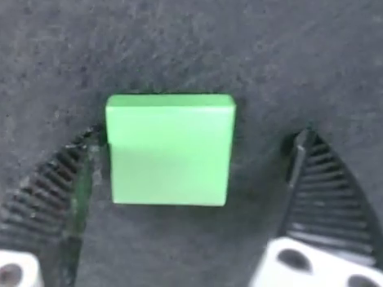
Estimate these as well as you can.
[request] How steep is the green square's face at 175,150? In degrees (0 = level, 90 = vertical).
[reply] 2°
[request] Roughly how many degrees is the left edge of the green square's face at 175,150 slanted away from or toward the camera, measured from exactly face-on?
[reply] 2° toward the camera
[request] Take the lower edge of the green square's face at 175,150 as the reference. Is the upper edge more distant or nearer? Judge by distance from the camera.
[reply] Nearer
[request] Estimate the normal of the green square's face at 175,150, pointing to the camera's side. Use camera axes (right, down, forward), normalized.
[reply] [0.07, 0.57, -0.82]
